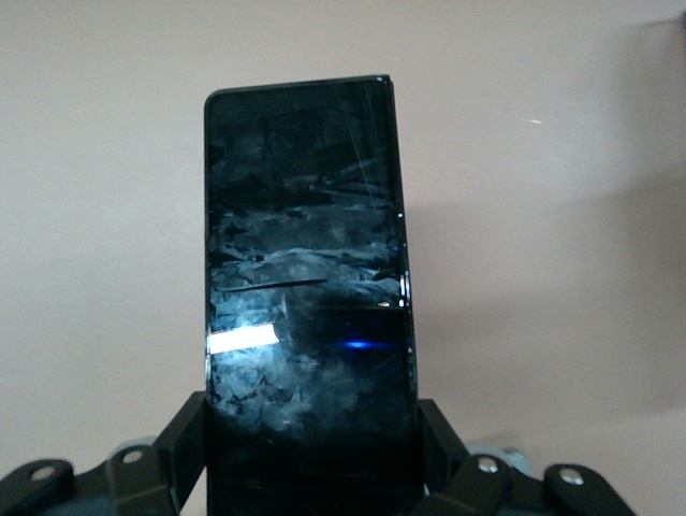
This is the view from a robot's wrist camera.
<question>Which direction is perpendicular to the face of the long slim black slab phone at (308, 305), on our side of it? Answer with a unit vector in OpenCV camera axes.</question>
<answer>x=-0.08, y=-0.14, z=-0.99</answer>
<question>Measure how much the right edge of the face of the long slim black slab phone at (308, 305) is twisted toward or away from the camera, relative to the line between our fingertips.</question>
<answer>5 degrees toward.</answer>
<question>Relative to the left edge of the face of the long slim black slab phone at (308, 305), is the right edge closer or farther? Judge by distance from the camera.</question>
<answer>Closer.</answer>
